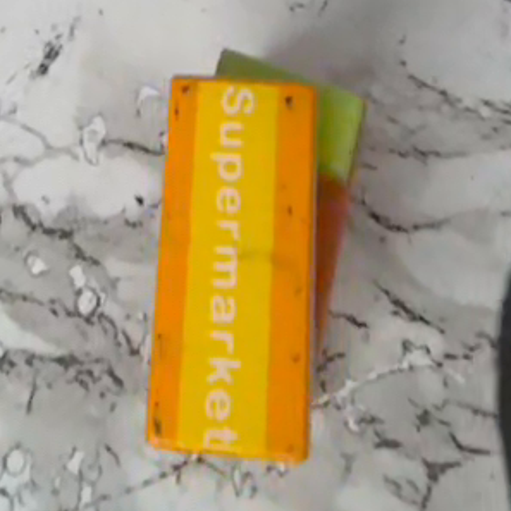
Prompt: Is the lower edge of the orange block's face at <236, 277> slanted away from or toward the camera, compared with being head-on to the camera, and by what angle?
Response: 0°

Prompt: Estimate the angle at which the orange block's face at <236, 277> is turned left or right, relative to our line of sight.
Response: 5° left

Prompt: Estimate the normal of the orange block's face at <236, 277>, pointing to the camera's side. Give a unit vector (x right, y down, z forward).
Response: [-0.07, -0.02, -1.00]

